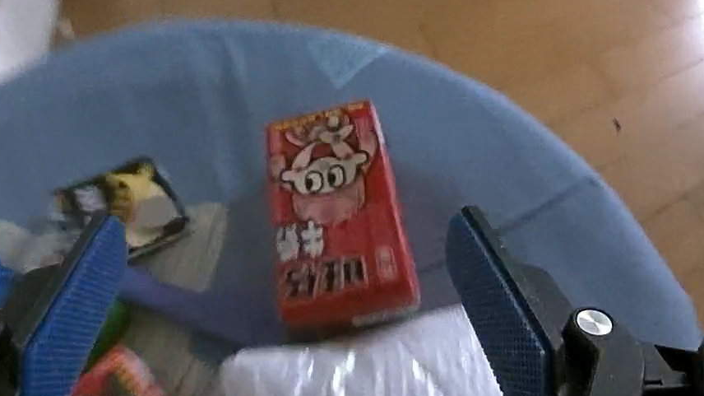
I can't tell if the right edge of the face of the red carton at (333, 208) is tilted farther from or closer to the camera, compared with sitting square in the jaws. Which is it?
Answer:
closer
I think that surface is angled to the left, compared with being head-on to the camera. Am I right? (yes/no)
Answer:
yes
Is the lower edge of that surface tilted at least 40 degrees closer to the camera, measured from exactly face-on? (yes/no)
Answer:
no
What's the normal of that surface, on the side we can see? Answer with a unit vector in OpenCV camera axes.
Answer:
[-0.19, -0.42, -0.89]
